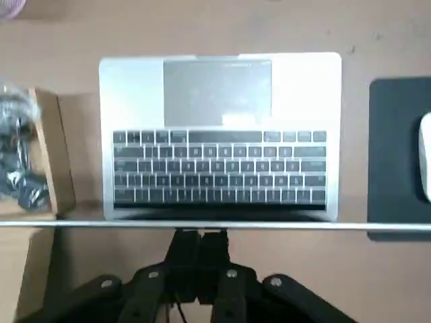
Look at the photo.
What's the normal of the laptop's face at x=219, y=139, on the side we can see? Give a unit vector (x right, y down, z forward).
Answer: (-0.07, 0.06, -1.00)
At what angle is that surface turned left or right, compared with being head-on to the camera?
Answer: 3° left
